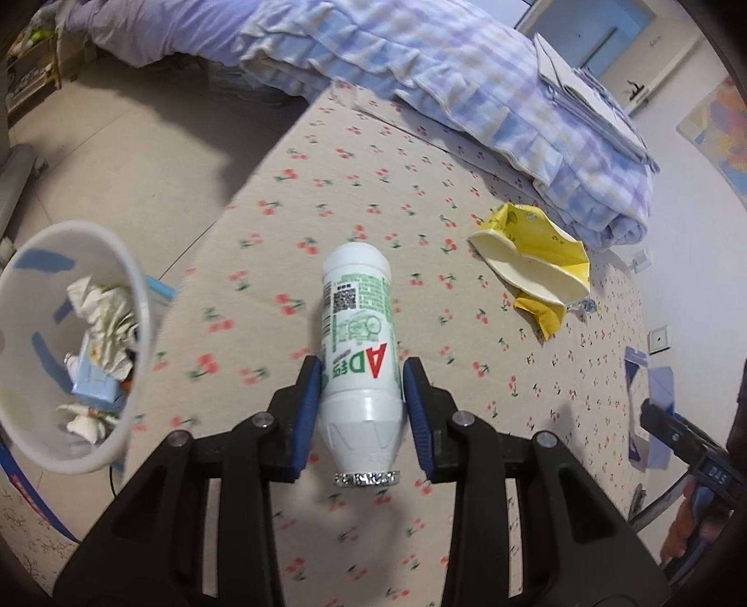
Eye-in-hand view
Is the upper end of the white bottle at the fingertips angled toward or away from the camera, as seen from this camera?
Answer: Away
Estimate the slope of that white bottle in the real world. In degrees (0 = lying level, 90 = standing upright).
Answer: 11 degrees
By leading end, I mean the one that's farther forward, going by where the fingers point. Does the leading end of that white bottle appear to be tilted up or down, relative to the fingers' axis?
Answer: Up
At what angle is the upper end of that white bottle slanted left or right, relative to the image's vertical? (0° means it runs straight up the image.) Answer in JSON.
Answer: {"direction": "left", "degrees": 2}
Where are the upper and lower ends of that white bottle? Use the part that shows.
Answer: [355, 242] and [364, 487]
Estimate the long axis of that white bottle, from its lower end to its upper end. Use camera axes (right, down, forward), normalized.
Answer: [-0.06, -0.84, 0.54]
